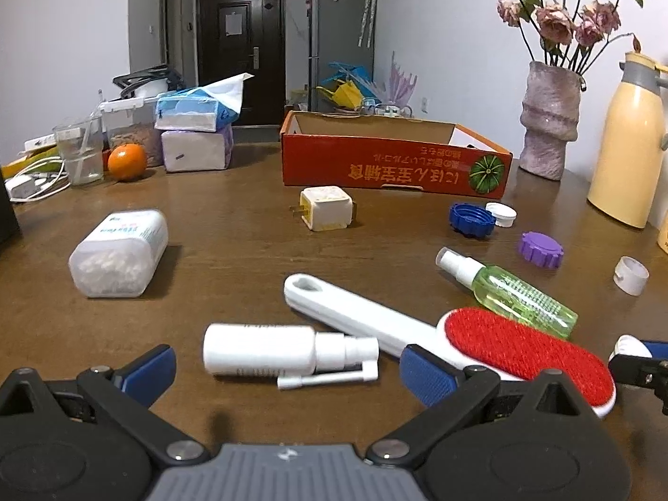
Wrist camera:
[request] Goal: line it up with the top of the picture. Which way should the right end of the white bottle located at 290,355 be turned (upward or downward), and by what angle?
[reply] Turn it up by 6 degrees.
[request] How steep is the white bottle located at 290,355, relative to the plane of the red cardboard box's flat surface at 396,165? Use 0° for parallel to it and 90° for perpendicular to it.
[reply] 2 degrees.
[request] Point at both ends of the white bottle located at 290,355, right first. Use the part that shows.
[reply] 378,363 and 203,344
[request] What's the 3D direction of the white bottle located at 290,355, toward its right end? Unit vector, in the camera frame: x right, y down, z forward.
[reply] (0.97, 0.14, 0.19)
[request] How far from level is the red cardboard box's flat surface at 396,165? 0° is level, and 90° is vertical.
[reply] 87 degrees.
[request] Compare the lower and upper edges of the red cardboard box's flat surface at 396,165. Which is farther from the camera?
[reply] Lower.
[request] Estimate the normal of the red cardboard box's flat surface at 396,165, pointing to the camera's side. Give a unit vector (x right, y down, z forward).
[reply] (0.05, 0.54, -0.84)
